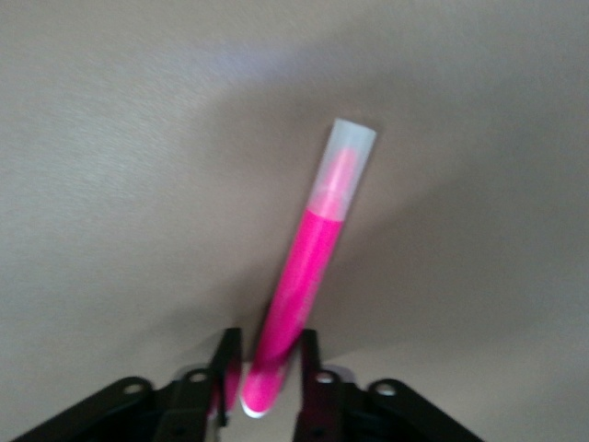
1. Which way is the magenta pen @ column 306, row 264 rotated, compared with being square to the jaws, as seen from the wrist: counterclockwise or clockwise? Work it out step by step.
Ends: lower column 251, row 416; upper column 357, row 124
Axis, upper to lower (right, down, forward): x=-0.32, y=0.93, z=0.19
Fingers: x=0.00, y=-0.11, z=0.99
Result: clockwise
